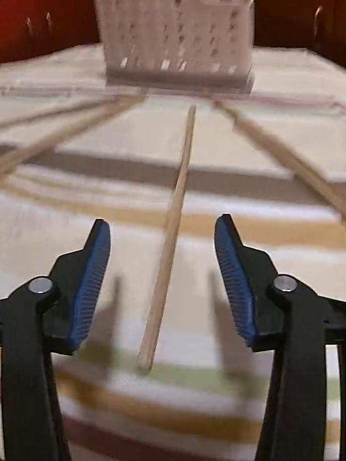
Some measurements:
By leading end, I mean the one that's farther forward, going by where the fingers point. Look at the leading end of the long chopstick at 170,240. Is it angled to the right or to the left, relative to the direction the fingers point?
Right.
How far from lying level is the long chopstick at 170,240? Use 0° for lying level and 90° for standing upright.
0 deg.
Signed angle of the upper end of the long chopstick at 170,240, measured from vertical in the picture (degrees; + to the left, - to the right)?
-11
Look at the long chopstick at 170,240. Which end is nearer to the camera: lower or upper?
Lower.
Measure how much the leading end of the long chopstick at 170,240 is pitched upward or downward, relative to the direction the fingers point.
Up by 20 deg.
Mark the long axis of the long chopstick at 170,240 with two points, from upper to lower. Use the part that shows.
194,105 and 143,372
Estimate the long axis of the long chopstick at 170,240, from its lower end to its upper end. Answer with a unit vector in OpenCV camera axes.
(0.14, -0.76, 0.64)
